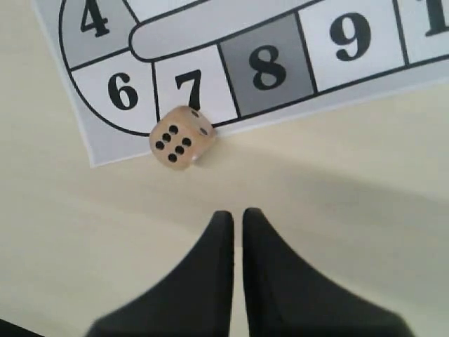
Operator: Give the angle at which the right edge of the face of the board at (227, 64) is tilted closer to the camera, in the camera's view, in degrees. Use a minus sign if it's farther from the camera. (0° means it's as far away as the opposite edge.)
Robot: 14
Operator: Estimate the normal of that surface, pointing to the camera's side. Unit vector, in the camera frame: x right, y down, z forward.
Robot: x=-0.25, y=0.31, z=-0.92
